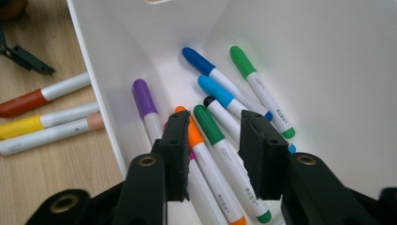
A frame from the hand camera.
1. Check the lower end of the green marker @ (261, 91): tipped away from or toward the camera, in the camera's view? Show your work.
Ends: lower (291, 137); upper (232, 47)
Axis, upper to lower (right, down, forward): (0.45, 0.84, -0.30)
Result: Toward the camera.
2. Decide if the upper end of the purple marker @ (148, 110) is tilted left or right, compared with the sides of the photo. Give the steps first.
Ends: upper (136, 79); lower (159, 141)
Result: Left.
